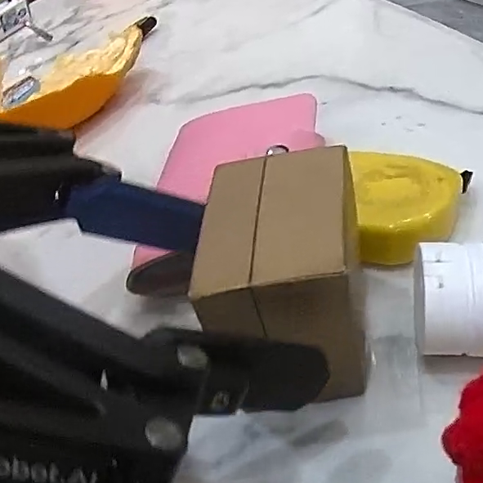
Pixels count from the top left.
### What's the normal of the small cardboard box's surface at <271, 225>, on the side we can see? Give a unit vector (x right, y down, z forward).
[-0.24, -0.71, -0.66]

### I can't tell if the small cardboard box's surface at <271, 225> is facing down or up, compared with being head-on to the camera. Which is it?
Up

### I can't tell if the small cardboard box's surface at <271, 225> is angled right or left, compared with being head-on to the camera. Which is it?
Left

